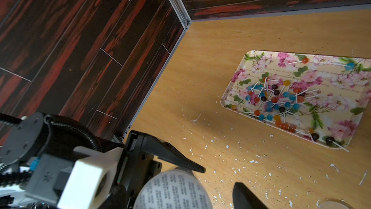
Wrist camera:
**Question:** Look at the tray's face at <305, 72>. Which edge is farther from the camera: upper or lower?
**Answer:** the upper edge

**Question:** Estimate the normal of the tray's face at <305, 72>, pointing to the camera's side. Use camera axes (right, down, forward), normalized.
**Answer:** [-0.49, -0.42, -0.76]

